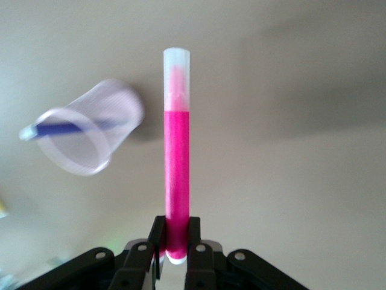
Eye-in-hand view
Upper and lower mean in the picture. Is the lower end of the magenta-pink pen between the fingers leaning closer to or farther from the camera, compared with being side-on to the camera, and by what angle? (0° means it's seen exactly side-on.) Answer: 7° farther from the camera.
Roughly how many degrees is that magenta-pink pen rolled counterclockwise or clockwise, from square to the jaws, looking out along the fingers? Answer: 1° clockwise.
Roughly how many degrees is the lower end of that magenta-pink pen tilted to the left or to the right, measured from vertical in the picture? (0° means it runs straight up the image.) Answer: 0°.
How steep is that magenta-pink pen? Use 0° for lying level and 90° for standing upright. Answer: 32°.
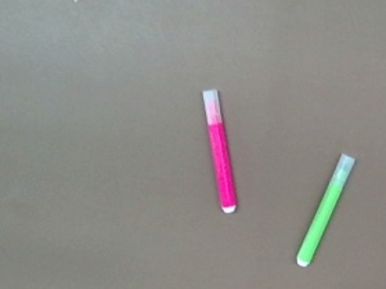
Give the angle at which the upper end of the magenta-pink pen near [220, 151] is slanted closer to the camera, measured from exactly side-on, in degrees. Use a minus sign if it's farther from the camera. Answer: 2
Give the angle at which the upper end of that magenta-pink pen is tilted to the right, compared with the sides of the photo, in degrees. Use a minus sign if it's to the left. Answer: -10
